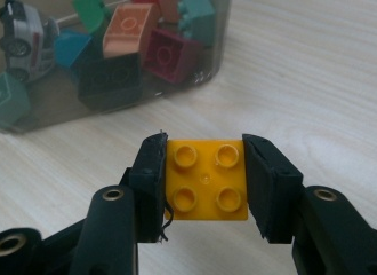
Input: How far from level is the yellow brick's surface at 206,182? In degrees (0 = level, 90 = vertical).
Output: 14 degrees.
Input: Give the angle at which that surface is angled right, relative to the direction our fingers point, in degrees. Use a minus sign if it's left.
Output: -5
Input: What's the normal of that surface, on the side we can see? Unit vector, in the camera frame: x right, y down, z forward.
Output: x=-0.05, y=-0.19, z=-0.98
